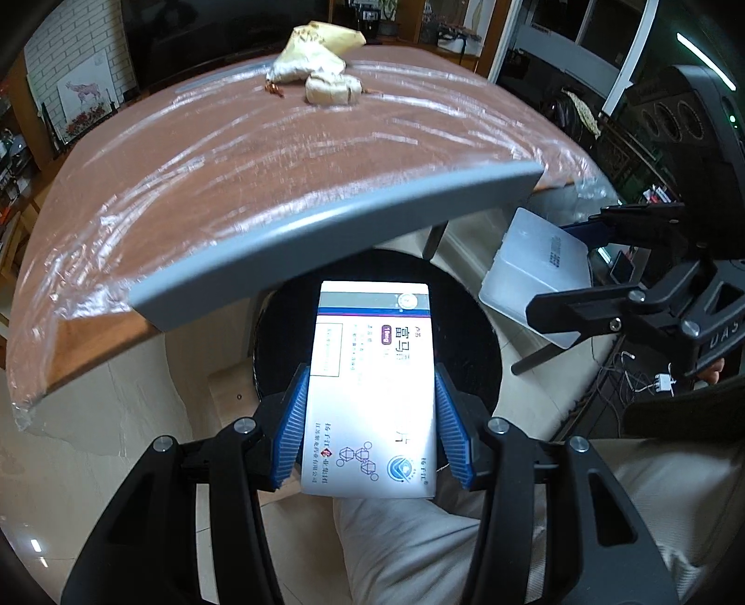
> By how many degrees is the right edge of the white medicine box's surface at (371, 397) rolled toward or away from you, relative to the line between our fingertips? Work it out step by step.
Normal (right, down, forward): [0.04, -0.50, -0.87]
Line between the fingertips: [1.00, 0.01, 0.02]
Result: Away by 1 deg
